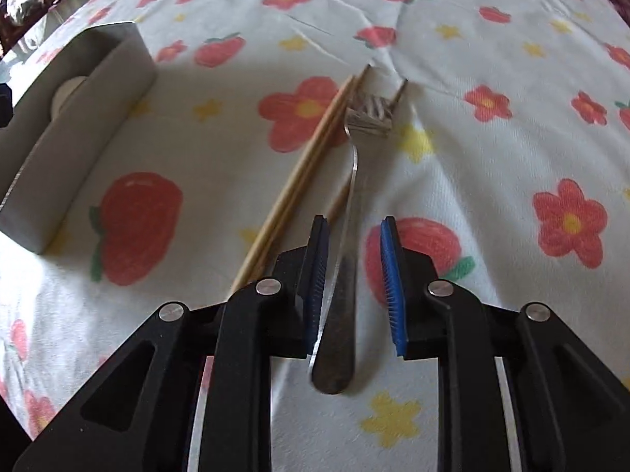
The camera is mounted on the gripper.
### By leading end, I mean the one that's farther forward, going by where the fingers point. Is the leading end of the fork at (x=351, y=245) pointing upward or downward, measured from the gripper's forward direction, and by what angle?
37 deg up.

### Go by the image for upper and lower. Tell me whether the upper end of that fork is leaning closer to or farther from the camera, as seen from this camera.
Farther.

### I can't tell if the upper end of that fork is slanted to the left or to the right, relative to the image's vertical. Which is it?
Right.

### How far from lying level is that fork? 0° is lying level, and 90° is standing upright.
1 deg.

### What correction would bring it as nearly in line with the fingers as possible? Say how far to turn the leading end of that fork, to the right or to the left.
Turn it 9 deg left.

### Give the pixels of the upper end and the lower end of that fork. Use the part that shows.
(x=373, y=94) and (x=327, y=394)

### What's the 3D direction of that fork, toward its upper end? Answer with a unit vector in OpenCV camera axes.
[0.19, -0.91, 0.36]

